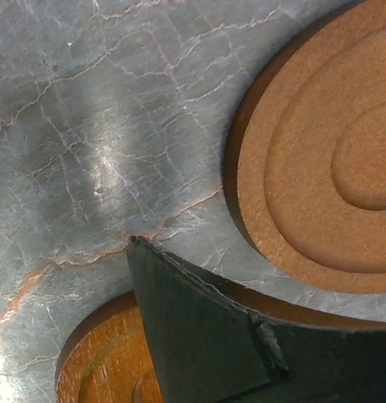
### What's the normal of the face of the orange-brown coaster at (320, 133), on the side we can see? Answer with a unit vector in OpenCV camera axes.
(0.44, 0.34, -0.83)

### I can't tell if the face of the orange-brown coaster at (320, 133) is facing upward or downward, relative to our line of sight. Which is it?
Down

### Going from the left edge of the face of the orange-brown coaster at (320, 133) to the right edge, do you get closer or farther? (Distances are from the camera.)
Farther

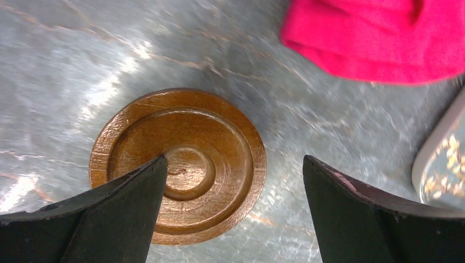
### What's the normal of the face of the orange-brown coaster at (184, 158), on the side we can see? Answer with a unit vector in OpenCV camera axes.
(0.19, 0.25, -0.95)

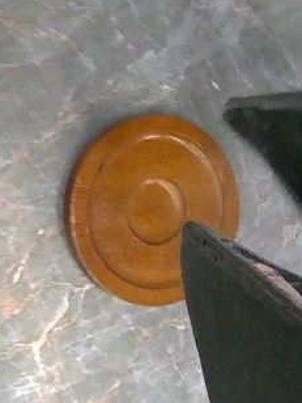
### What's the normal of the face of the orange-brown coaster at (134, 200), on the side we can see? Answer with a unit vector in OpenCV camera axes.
(0.50, 0.06, -0.86)

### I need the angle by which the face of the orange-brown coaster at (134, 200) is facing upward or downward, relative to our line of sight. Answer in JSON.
{"direction": "down", "degrees": 4}

